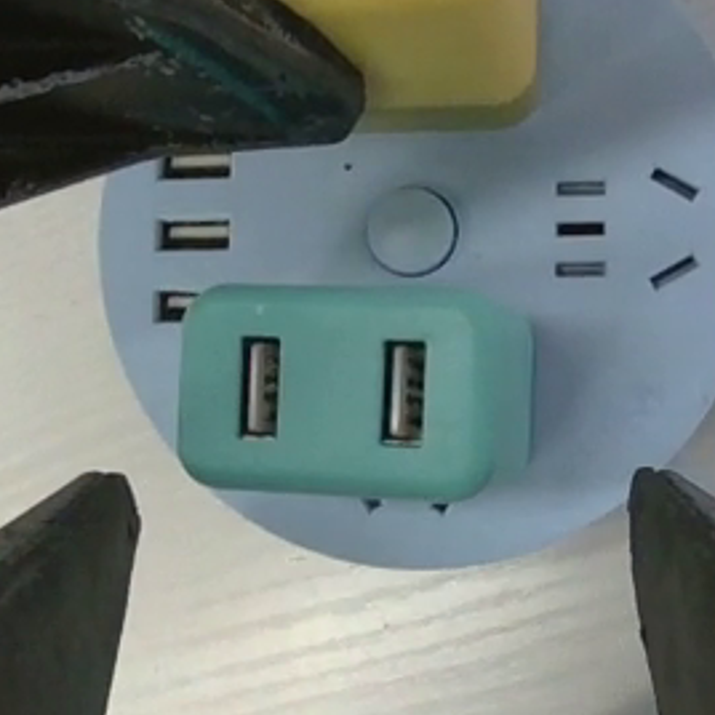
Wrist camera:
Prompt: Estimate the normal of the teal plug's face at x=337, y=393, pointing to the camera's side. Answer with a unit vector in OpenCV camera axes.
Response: x=-0.24, y=-0.07, z=-0.97

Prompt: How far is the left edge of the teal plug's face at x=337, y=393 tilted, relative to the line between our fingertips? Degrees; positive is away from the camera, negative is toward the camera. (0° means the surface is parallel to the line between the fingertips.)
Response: 13

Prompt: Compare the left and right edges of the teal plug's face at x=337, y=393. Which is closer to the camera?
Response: The right edge

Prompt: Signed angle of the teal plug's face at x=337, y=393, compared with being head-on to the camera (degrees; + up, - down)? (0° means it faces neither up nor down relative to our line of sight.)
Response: 2

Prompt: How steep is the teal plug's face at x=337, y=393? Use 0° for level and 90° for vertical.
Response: 11 degrees

